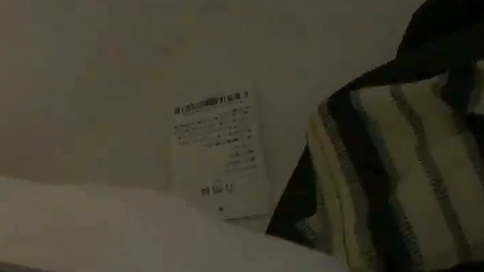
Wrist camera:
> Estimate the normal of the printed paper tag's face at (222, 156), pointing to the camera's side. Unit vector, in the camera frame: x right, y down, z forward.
[-0.25, -0.66, -0.71]
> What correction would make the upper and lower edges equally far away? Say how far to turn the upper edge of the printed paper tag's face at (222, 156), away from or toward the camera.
Turn it 42 degrees toward the camera.
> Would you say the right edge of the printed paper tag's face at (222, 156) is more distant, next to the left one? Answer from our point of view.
No.
